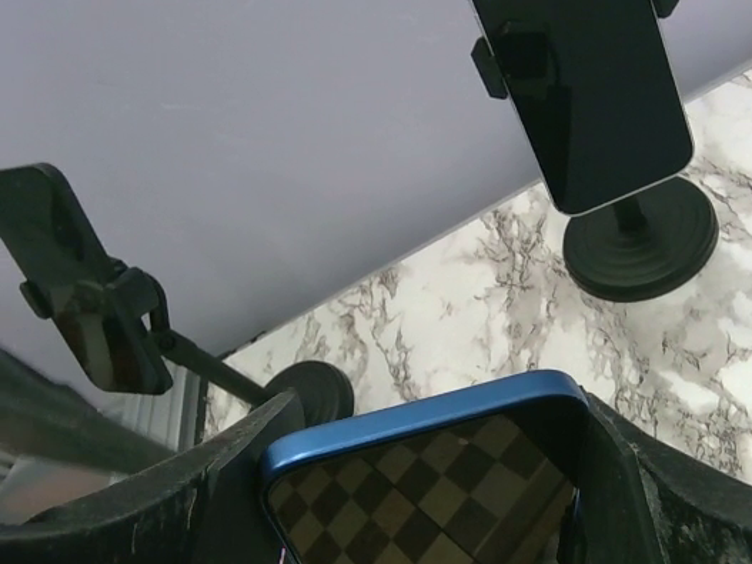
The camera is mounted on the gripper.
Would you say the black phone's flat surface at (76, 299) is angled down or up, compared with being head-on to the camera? down
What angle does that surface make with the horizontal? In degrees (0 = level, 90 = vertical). 65°
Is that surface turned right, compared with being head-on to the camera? no
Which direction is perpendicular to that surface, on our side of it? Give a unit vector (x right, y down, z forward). x=-0.30, y=0.45, z=-0.84
